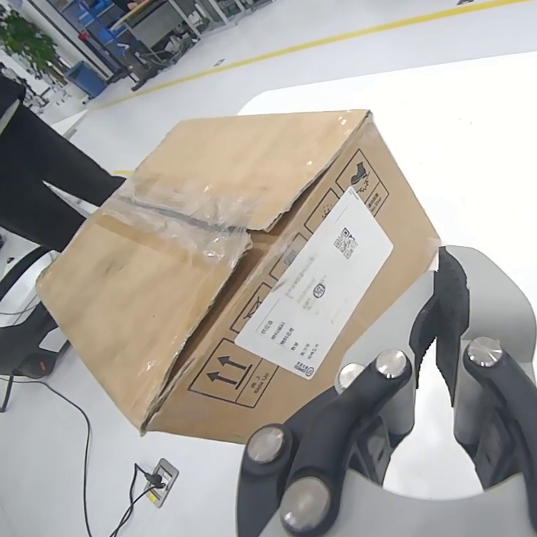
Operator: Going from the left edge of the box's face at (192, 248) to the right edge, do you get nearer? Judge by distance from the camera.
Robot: yes
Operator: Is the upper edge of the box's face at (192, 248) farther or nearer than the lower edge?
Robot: farther
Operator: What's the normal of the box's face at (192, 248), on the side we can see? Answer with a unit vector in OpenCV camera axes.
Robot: [-0.66, -0.50, -0.56]
